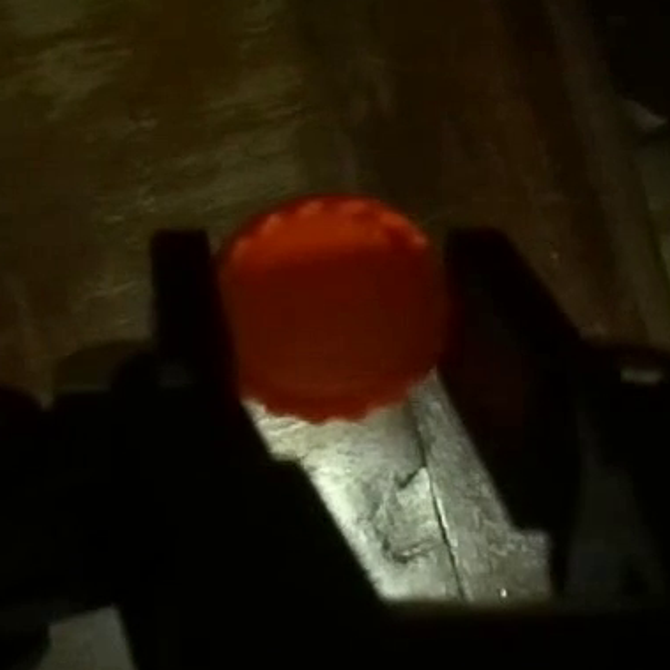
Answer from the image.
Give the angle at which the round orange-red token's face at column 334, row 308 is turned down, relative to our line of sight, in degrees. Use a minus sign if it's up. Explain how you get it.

Normal (right, down, forward): (0.21, 0.00, -0.98)
Result: -1

